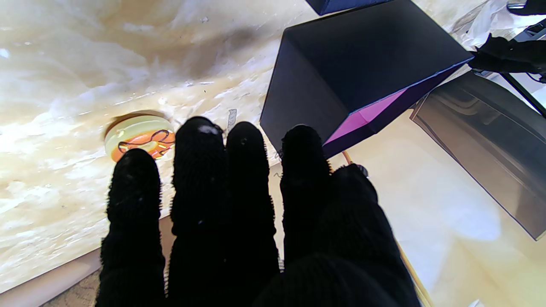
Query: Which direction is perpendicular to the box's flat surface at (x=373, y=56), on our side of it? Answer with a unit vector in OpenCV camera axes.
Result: x=0.15, y=-0.41, z=-0.90
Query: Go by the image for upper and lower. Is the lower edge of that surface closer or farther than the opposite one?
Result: closer
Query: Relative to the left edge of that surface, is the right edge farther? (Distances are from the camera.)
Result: yes
